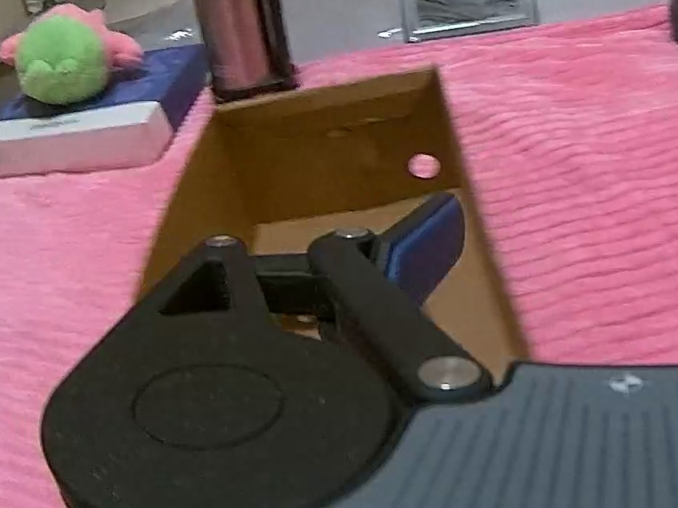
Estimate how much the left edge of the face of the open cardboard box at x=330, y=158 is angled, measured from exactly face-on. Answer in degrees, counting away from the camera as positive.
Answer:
5
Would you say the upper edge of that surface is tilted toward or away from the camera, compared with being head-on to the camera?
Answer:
toward the camera
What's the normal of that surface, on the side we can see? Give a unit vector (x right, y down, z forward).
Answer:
[-0.04, 0.65, -0.76]
